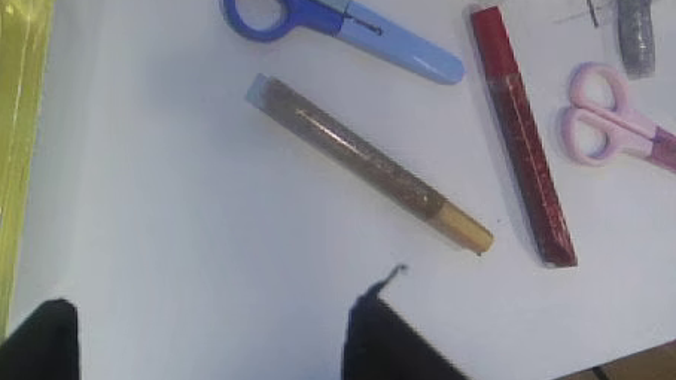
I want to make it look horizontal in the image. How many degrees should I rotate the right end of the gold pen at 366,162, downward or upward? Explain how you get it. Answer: Ends: right 489,246; left 252,83
Result: turn it 35° upward
